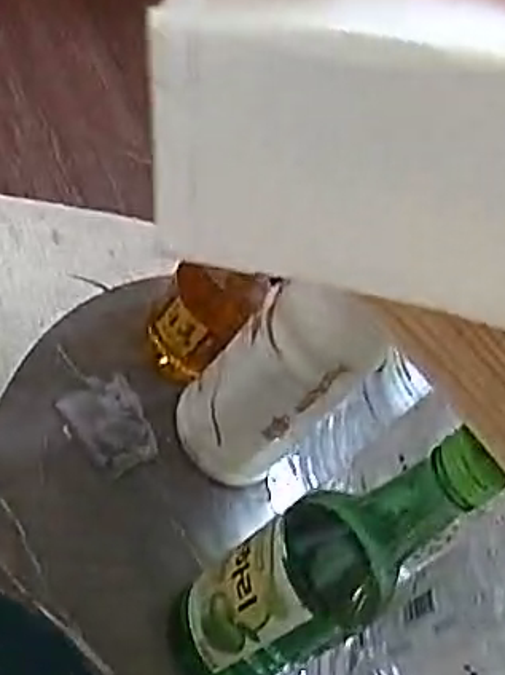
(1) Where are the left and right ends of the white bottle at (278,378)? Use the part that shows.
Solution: (193,461) and (360,294)
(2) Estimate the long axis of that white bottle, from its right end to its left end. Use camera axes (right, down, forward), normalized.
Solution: [-0.55, 0.57, 0.61]
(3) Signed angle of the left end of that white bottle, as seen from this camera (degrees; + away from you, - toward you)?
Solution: 39
